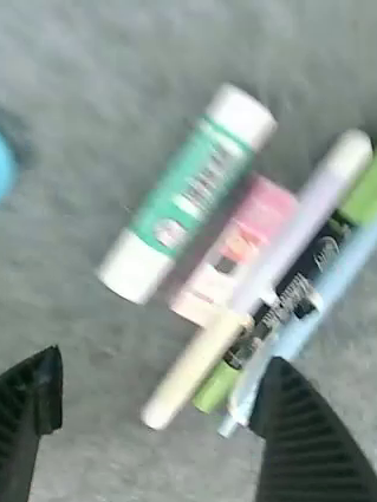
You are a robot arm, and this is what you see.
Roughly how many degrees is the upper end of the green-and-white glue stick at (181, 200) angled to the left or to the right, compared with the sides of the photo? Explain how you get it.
Ends: upper (253, 97); lower (116, 293)
Result: right by 35 deg

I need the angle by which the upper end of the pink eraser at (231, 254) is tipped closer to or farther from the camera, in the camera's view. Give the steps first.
Ends: upper (282, 186); lower (182, 318)
Axis, lower to upper (right, down, forward): [0.59, -0.81, -0.06]
Result: closer by 1 deg

